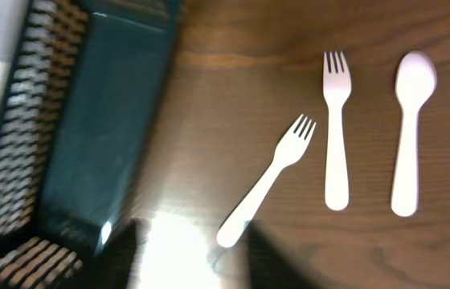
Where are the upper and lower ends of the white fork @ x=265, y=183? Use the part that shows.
x=311, y=119 and x=220, y=245
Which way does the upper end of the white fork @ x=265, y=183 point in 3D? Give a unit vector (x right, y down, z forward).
(0.57, -0.82, -0.03)
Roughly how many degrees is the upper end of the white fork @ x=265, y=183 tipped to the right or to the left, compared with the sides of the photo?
to the right by 36 degrees
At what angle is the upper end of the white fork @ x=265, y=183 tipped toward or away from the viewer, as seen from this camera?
toward the viewer by 4 degrees
